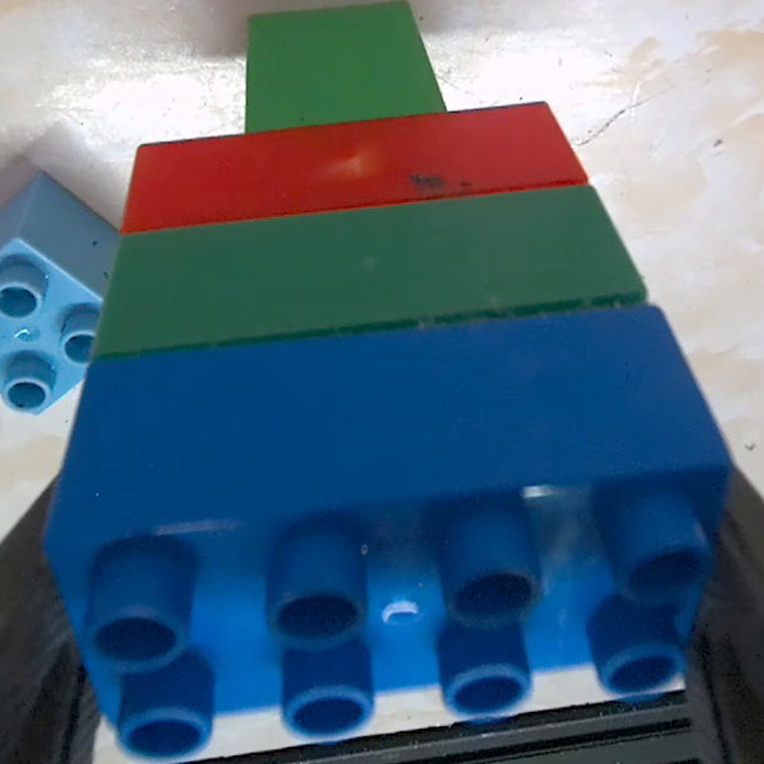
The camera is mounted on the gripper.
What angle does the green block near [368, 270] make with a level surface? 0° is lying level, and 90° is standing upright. 1°.
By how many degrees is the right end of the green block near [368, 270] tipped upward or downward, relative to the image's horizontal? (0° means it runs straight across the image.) Upward by 6°.
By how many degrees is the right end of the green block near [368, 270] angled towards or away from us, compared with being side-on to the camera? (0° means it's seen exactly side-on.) Away from us by 5°.
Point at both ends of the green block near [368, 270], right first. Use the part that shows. [636, 240] and [94, 302]
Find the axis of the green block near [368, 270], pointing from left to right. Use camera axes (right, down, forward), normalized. x=0.99, y=-0.11, z=0.08
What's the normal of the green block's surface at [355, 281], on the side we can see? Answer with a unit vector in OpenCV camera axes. x=-0.02, y=-0.67, z=-0.75
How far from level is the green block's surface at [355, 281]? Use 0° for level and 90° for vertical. 90°.
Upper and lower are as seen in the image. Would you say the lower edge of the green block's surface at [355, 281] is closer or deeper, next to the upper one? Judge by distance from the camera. Closer.
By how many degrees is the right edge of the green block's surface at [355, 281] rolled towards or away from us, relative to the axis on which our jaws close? Towards us by 1°.
